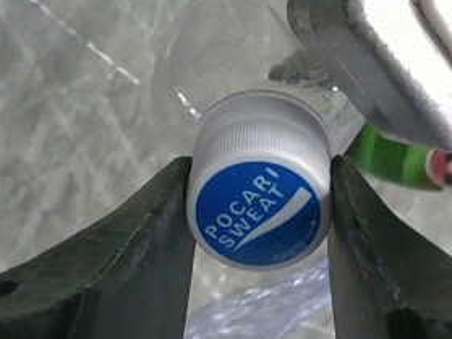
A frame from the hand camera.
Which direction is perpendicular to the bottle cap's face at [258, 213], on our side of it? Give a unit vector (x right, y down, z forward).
x=-0.06, y=0.45, z=-0.89

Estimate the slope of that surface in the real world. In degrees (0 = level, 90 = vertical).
40 degrees.

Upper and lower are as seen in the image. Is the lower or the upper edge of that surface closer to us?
The upper edge.

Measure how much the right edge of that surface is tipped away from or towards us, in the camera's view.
1 degree towards us.

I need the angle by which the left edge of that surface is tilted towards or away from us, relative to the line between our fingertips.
2 degrees towards us.

